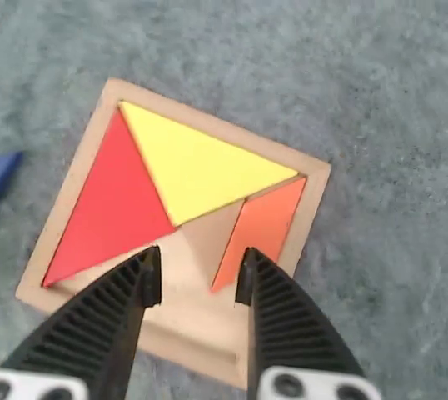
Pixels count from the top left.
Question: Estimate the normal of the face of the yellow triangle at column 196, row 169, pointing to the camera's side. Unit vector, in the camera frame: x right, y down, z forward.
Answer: [0.16, -0.02, -0.99]

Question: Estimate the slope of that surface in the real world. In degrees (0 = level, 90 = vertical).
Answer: 3°

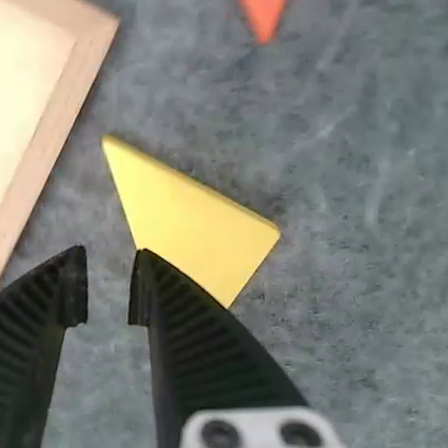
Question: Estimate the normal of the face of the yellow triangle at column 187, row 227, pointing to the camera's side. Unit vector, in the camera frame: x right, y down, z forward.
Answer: [0.17, 0.41, -0.90]

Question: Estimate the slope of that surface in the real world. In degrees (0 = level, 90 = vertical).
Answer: 4°

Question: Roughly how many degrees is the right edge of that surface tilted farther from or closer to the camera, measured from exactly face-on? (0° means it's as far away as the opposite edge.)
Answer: Farther by 6°

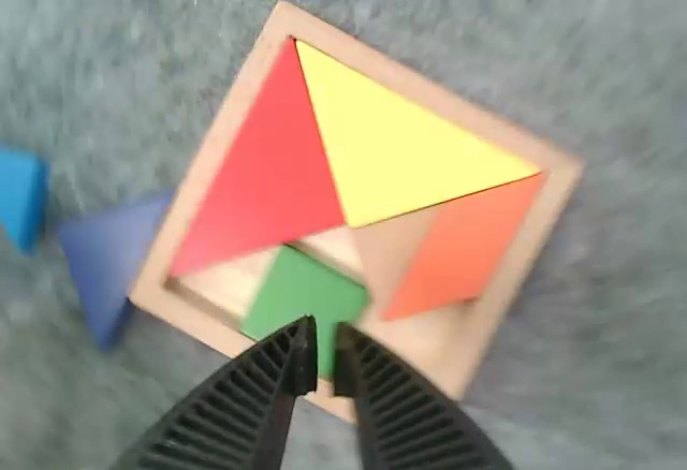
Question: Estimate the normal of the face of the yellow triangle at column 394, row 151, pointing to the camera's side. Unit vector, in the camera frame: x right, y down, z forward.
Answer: [-0.09, 0.02, -1.00]

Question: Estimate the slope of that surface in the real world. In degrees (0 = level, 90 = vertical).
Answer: 1°

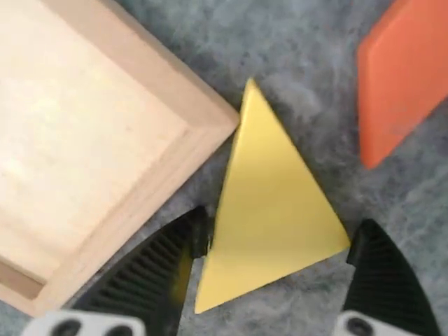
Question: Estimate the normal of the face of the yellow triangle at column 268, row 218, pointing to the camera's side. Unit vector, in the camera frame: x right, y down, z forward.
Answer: [-0.03, 0.49, -0.87]

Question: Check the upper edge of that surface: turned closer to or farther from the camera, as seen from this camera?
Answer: Closer

